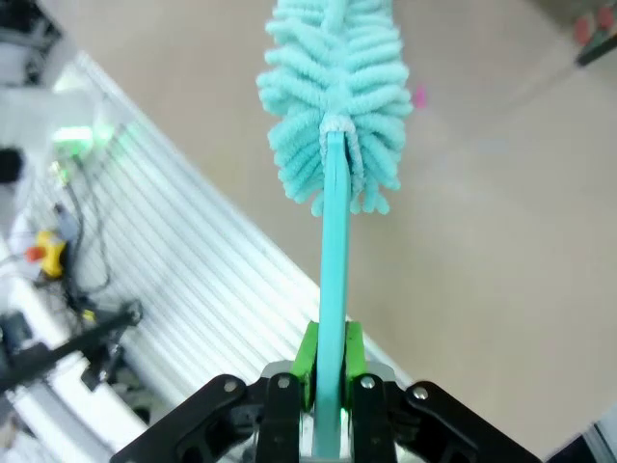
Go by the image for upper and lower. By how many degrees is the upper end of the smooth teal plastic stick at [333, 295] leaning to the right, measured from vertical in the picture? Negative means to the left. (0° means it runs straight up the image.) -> 3
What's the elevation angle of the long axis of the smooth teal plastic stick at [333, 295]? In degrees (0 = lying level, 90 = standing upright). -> 19°
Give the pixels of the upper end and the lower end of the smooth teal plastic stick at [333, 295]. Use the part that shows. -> [338, 132] and [324, 457]
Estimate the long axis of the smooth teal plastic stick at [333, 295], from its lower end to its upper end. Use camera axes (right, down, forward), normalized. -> x=0.05, y=-0.99, z=0.16
